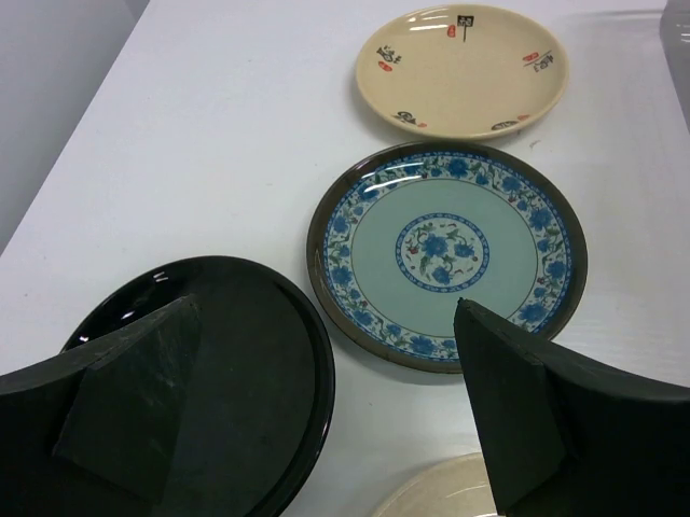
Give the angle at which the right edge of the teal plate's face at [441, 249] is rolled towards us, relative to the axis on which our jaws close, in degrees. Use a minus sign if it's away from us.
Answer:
5
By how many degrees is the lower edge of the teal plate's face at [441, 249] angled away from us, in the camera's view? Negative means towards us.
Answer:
-31
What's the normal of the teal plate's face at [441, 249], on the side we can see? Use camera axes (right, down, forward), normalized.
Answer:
(-0.10, -0.50, -0.86)
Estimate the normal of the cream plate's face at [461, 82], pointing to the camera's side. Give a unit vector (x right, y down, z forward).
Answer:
(-0.11, -0.51, -0.85)
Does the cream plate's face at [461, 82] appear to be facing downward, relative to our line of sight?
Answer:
no
